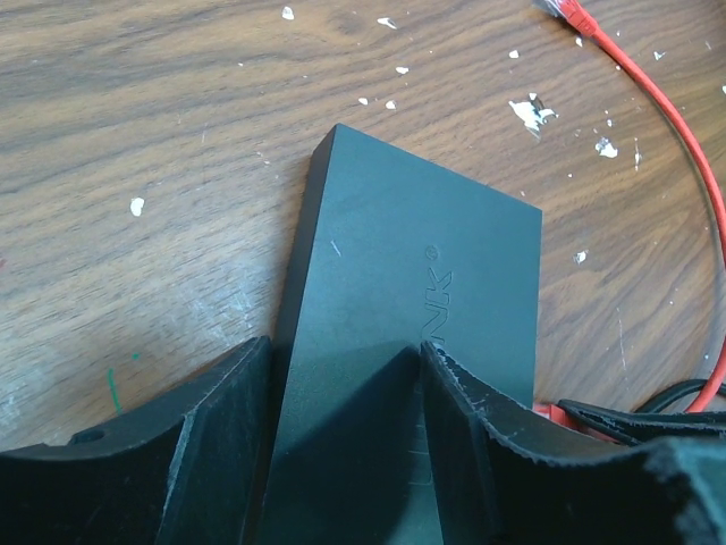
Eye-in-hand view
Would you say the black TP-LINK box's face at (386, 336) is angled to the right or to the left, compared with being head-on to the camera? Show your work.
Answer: Normal (right, down, forward): [0.42, -0.19, -0.89]
Result: Right.
